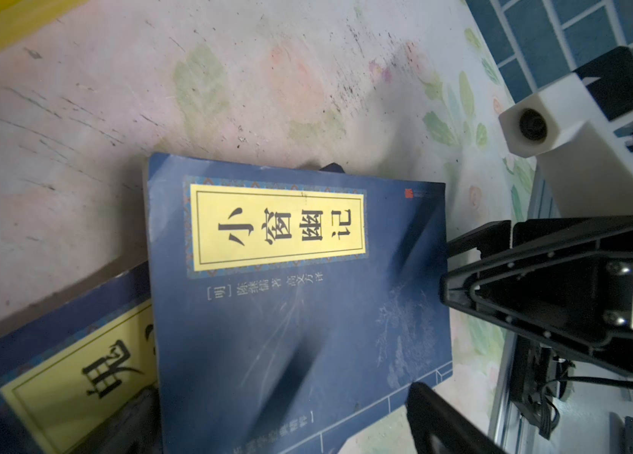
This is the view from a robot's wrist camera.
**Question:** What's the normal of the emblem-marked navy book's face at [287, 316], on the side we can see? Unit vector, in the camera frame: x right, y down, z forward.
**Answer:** [0.63, -0.12, -0.77]

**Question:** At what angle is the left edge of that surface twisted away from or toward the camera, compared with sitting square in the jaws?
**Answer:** Toward the camera by 31°

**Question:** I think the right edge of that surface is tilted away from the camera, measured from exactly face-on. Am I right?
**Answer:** Yes

